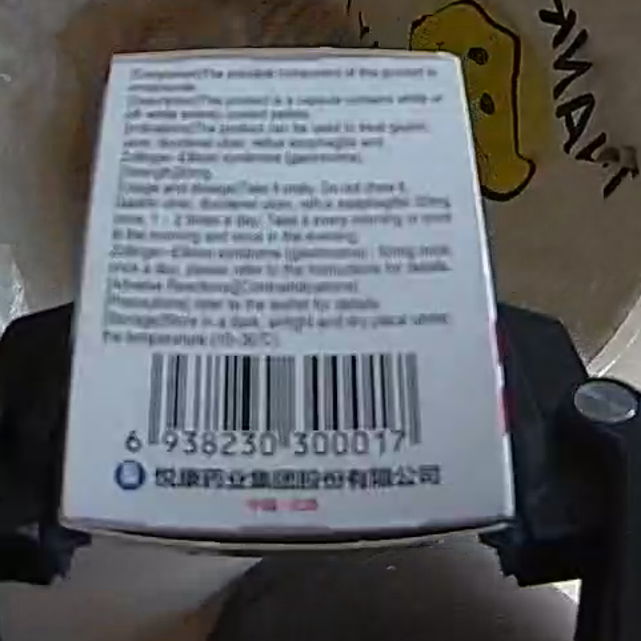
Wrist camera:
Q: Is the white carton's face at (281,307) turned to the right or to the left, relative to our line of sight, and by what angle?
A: 1° right
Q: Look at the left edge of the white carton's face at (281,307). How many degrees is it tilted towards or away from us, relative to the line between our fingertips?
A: 0°
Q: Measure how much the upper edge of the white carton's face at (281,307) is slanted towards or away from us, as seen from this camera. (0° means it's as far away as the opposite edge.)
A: 21° away
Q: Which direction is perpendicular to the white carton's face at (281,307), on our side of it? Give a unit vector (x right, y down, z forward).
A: (0.05, -0.35, -0.94)
